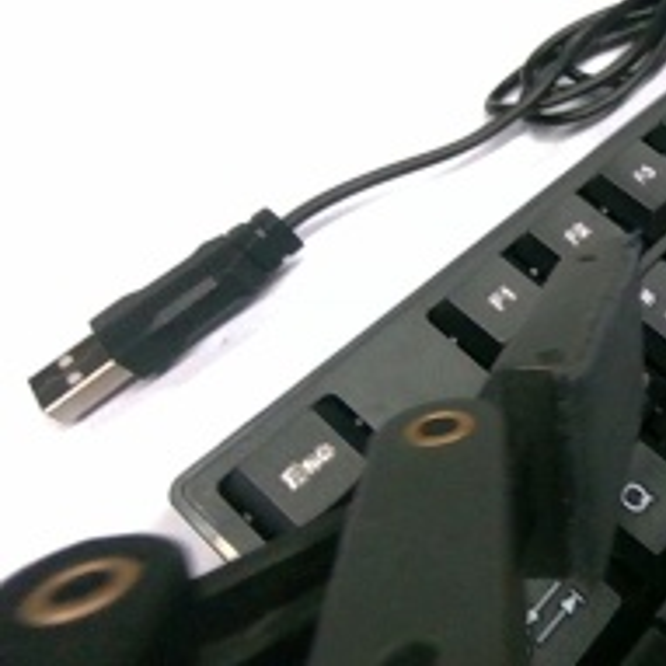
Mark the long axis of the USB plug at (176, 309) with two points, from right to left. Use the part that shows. (287, 224) and (43, 409)
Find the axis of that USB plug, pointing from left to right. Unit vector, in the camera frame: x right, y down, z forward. [0.71, -0.70, 0.07]
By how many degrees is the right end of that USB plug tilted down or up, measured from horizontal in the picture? 37 deg up.
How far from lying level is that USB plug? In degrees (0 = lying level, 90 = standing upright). 5 deg.
